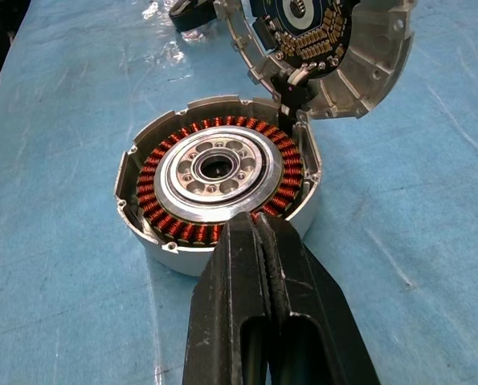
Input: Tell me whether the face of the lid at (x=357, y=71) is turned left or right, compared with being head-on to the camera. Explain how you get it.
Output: Normal (right, down, forward): x=-0.80, y=0.45, z=-0.40
Result: left
